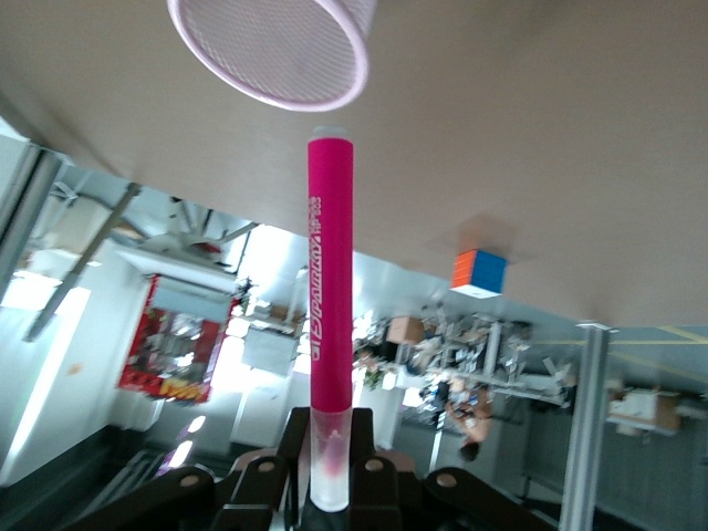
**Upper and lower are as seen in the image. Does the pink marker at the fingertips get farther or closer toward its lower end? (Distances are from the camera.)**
Farther.

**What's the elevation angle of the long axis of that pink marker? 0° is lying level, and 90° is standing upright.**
63 degrees.

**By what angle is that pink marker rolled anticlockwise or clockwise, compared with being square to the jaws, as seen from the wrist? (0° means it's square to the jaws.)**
2 degrees clockwise.

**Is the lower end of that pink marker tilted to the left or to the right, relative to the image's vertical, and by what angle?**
0 degrees.

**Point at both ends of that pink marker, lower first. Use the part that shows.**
(x=329, y=511) and (x=332, y=127)

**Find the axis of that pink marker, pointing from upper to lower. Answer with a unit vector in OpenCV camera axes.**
[-0.02, 0.98, 0.17]

